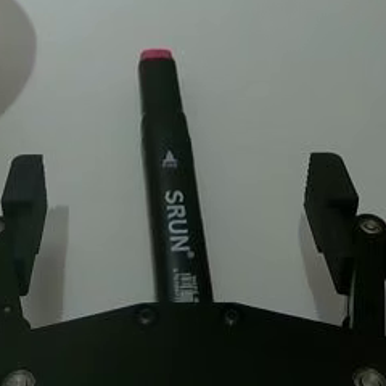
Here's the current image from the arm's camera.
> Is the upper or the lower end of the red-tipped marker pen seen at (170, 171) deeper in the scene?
upper
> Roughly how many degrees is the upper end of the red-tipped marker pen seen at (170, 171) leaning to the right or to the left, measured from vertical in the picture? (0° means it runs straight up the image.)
5 degrees left
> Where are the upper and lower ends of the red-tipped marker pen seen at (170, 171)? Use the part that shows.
(158, 48) and (182, 304)
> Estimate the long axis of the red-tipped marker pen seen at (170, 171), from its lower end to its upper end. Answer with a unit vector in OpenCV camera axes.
(-0.10, -0.86, 0.50)
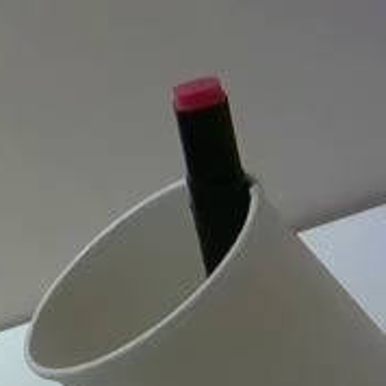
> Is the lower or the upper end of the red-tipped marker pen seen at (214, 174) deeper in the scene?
lower
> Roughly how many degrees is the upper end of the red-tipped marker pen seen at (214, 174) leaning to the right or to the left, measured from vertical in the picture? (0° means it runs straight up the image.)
9 degrees left
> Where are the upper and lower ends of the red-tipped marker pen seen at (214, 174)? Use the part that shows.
(198, 79) and (229, 270)
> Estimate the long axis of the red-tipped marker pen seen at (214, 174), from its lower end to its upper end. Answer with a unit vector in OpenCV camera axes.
(-0.14, -0.91, -0.38)
